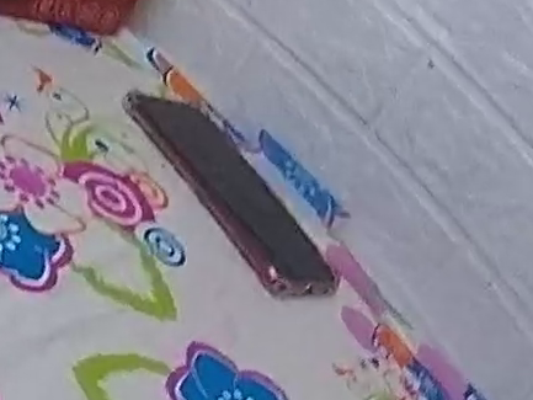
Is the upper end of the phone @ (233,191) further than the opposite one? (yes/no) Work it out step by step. Ends: upper (139,84); lower (319,304)
Axis, lower to upper (right, down, forward): [-0.60, -0.69, 0.40]
Result: yes
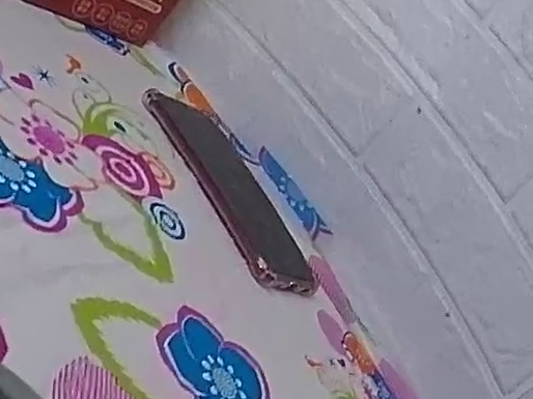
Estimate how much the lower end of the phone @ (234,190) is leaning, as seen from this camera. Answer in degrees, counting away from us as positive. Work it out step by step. Ends: lower (303,300); upper (156,85)
Axis, upper to lower (right, down, forward): [0.54, 0.75, -0.39]
Result: -25
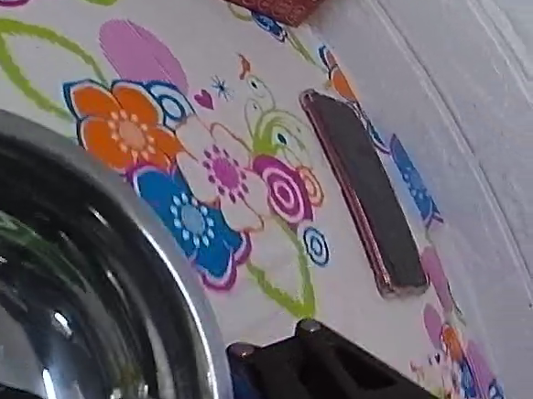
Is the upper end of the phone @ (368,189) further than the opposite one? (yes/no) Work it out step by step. Ends: upper (319,84); lower (408,298)
Axis, lower to upper (right, down, forward): [-0.35, -0.86, 0.38]
Result: yes
